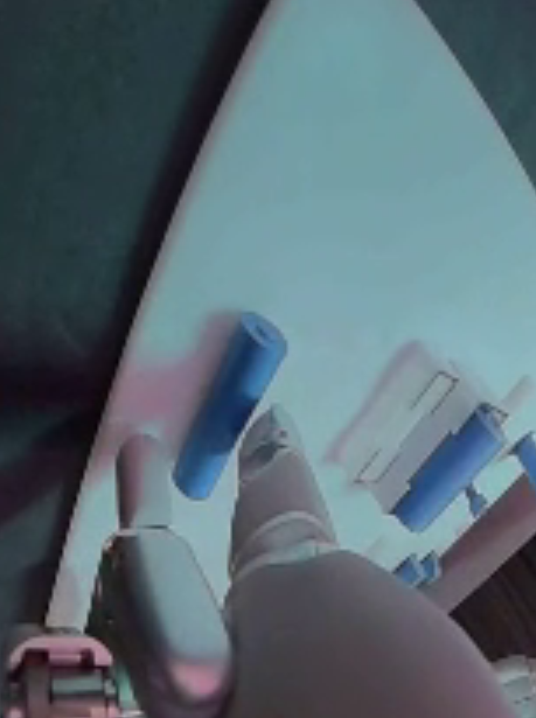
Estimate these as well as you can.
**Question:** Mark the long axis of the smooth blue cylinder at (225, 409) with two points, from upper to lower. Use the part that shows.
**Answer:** (268, 324) and (184, 495)

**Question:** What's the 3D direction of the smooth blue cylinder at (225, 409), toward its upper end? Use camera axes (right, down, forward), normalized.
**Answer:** [0.50, -0.77, -0.39]

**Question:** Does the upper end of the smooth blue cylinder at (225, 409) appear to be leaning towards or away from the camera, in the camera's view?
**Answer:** Towards the camera

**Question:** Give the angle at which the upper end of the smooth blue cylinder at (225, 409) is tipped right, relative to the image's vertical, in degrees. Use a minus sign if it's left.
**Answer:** 26

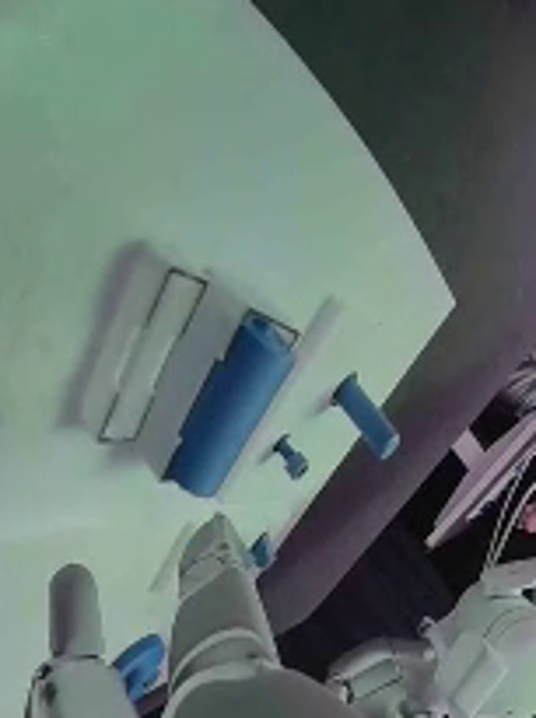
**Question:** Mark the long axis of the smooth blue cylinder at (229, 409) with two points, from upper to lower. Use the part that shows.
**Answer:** (277, 329) and (183, 489)

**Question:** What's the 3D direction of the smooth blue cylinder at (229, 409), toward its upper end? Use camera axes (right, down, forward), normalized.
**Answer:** [0.57, -0.76, -0.31]

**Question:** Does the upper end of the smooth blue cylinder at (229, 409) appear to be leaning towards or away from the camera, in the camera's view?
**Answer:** Towards the camera

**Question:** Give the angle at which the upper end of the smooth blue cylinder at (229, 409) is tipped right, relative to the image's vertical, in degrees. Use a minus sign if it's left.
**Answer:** 30

